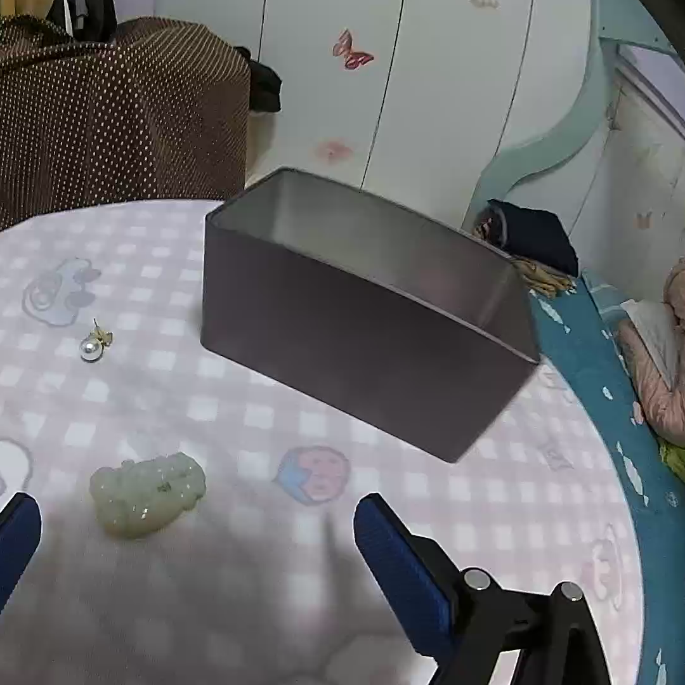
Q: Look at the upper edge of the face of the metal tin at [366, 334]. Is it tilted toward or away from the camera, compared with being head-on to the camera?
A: toward
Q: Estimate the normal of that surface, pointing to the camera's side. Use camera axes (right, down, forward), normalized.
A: [-0.27, 0.58, -0.77]
